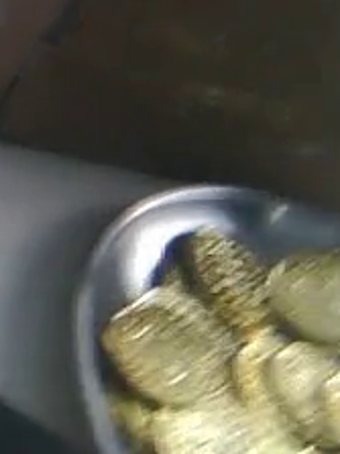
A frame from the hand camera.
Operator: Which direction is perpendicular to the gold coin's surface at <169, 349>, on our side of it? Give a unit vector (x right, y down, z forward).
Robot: x=0.62, y=-0.56, z=-0.55
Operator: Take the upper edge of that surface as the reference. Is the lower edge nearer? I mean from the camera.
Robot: yes
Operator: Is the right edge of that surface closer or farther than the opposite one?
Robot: farther
